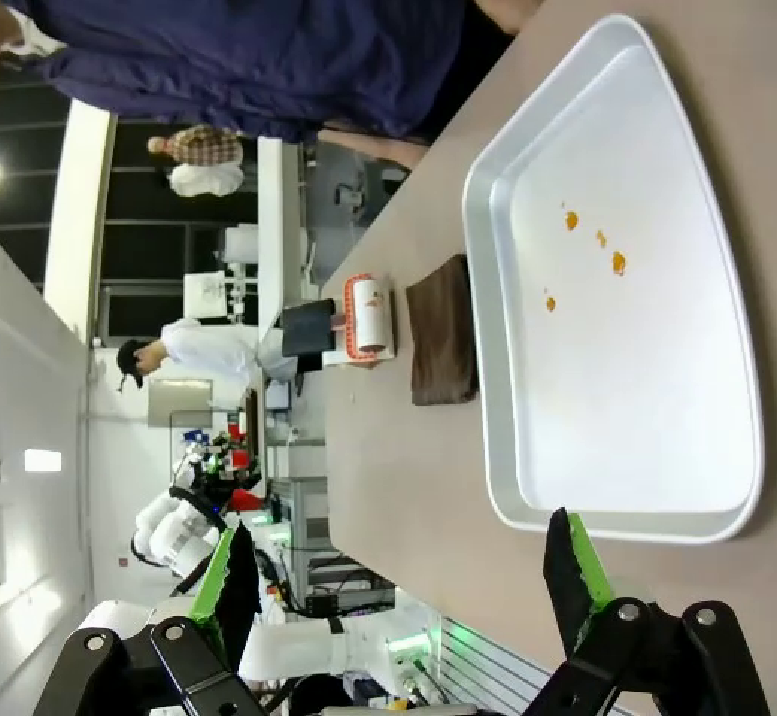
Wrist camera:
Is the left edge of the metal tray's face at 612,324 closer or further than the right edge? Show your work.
Normal (right, down, forward): x=-0.94, y=-0.02, z=-0.35
Result: Further
